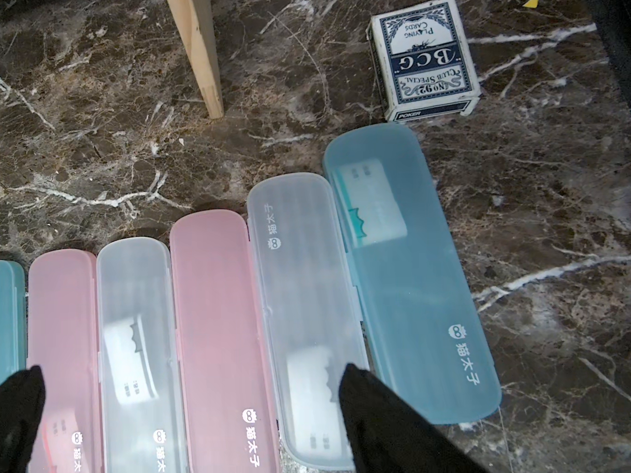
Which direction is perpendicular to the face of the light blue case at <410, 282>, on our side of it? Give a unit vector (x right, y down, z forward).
x=0.12, y=-0.12, z=-0.99
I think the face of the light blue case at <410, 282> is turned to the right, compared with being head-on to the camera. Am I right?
yes
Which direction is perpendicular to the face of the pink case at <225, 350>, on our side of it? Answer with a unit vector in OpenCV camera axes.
x=0.13, y=-0.12, z=-0.98
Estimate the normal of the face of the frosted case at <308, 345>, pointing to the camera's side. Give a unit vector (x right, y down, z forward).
x=0.13, y=-0.11, z=-0.99
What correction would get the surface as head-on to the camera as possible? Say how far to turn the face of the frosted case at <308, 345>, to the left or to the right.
turn it to the left by 6 deg
